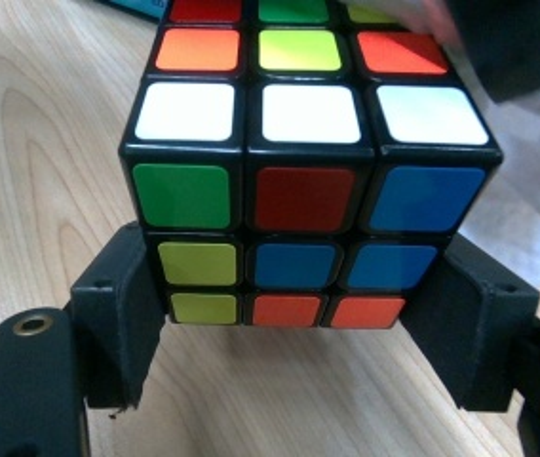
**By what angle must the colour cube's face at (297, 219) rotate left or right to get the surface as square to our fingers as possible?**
turn it right by 1°

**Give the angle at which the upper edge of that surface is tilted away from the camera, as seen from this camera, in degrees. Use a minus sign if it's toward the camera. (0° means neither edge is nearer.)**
-48

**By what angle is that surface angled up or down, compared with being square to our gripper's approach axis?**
down by 31°

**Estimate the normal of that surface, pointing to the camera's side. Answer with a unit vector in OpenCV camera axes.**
x=0.03, y=0.76, z=-0.65

